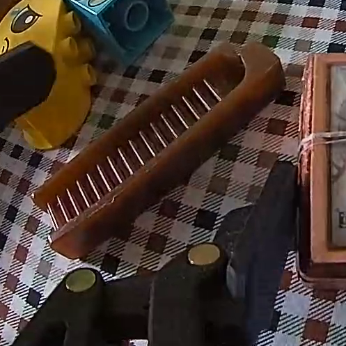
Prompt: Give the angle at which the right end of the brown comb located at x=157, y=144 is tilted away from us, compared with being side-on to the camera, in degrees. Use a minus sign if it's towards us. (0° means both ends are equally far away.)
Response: -1

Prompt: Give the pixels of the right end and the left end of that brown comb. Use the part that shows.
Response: x=272, y=49 and x=48, y=242

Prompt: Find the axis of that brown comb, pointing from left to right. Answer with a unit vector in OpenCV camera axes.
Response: [0.76, -0.65, -0.02]

